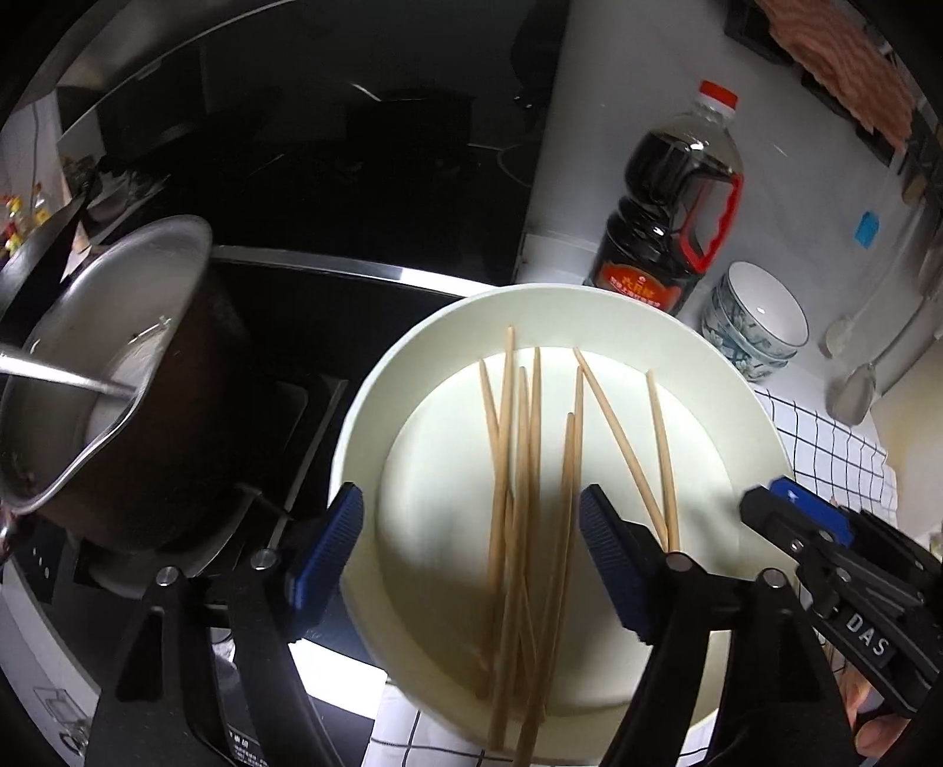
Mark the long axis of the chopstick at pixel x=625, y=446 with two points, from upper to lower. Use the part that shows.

x=574, y=348 and x=668, y=547

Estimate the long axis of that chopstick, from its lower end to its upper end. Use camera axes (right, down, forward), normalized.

x=-0.28, y=-0.80, z=0.53

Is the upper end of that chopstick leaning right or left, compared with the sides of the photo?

left

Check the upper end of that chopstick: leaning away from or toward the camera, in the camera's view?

away

